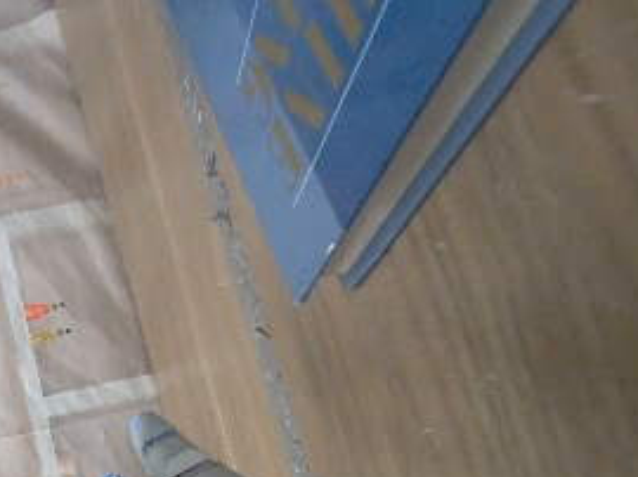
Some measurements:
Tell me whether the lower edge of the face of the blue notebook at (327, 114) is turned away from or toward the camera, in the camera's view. away
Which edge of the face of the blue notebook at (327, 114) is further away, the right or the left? left
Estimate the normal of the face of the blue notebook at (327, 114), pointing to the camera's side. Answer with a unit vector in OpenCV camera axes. (-0.85, 0.19, -0.50)
